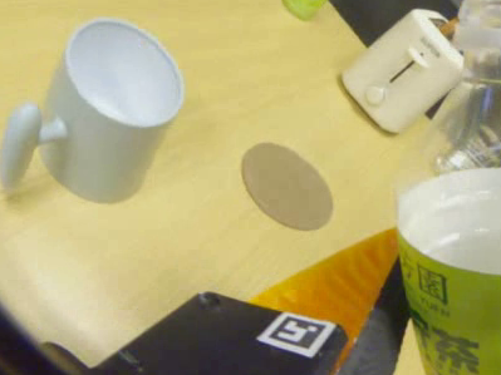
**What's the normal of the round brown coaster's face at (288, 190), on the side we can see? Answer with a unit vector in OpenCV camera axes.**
x=0.48, y=-0.51, z=-0.71

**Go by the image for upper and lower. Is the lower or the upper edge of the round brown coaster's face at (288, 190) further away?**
upper

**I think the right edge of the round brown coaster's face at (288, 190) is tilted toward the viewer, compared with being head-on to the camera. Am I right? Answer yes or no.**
no

